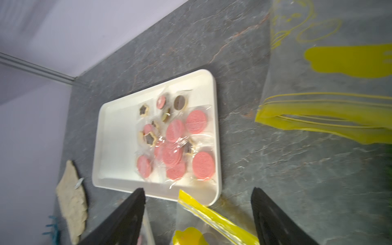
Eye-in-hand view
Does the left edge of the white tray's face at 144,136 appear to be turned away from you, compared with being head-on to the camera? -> Yes
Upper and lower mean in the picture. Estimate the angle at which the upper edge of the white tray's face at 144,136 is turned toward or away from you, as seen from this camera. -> 7 degrees away from me
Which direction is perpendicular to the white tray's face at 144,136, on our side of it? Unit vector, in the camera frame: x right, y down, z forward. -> [-0.52, -0.13, -0.84]
